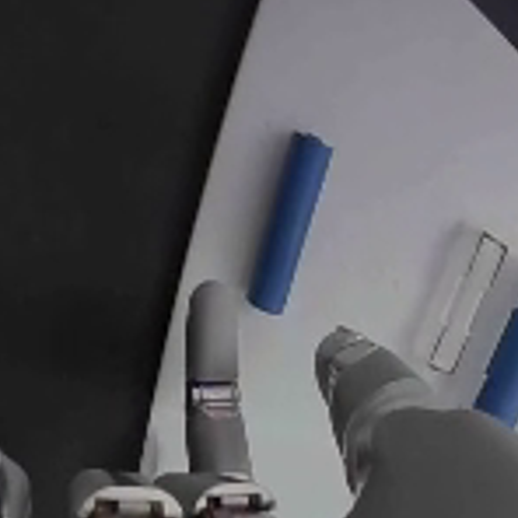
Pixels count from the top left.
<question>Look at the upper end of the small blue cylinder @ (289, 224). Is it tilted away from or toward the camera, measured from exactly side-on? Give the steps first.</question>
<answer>Ends: upper (315, 137); lower (263, 311)
Axis, lower to upper (right, down, forward): [0.32, -0.92, -0.21]
Result: Toward.</answer>
